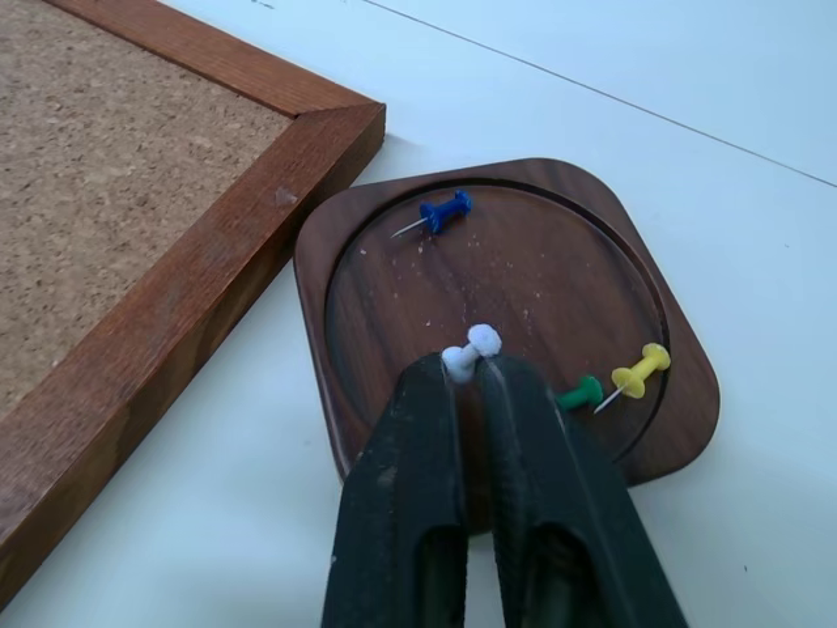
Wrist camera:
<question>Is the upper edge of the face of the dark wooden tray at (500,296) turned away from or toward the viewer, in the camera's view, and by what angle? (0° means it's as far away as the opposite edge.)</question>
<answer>31° away from the viewer.</answer>
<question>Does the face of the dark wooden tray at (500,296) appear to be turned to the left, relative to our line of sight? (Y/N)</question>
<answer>N</answer>
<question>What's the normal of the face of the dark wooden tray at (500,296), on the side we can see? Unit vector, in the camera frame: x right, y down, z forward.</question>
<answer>[0.11, -0.48, -0.87]</answer>
